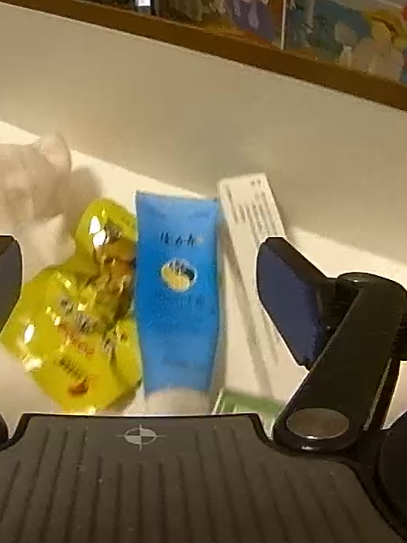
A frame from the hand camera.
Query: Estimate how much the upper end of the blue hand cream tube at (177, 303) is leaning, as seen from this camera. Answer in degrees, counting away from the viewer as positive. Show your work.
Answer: Ends: upper (173, 191); lower (180, 413)
Axis, lower to upper (right, down, forward): [-0.06, -0.84, 0.53]
Result: 30
